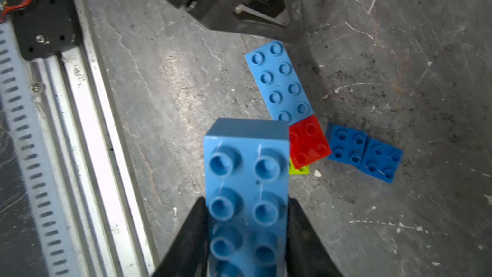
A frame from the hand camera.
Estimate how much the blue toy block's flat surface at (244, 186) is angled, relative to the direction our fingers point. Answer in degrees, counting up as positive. 21
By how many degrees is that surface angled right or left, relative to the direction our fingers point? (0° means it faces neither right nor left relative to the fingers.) 2 degrees left.
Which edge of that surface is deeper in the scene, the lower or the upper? Lower.
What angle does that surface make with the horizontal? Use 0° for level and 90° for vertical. 5 degrees.
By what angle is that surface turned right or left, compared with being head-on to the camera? 5 degrees left.
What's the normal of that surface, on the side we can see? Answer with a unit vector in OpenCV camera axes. x=-0.06, y=0.32, z=-0.94
